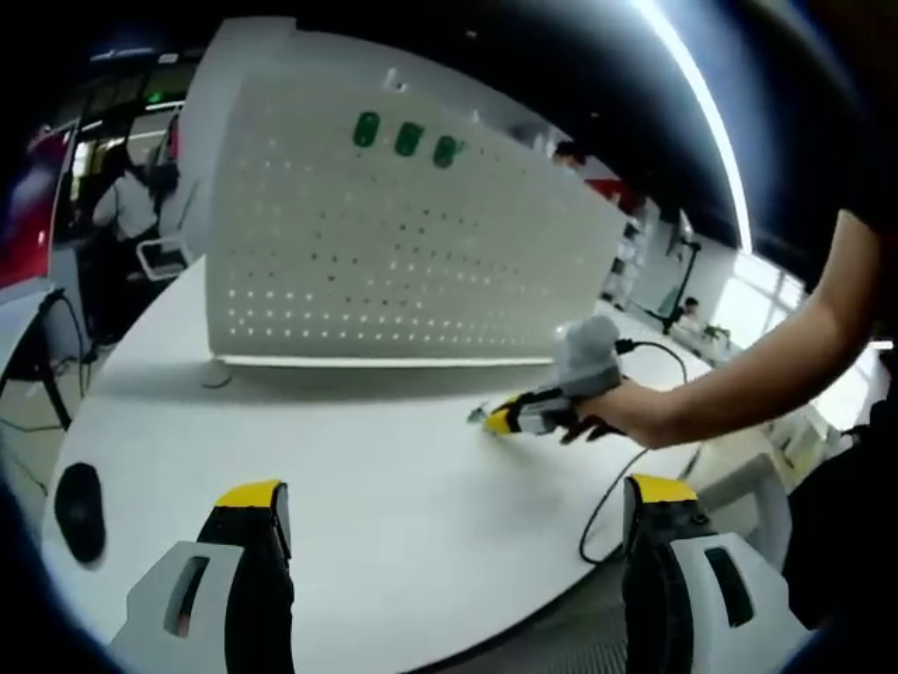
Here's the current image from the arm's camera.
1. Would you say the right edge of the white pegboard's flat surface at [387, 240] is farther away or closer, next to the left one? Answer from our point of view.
farther away
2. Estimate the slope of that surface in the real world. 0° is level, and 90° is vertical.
90°
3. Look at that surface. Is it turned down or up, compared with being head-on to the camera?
down
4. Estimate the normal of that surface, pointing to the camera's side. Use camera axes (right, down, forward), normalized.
x=0.44, y=0.48, z=-0.76
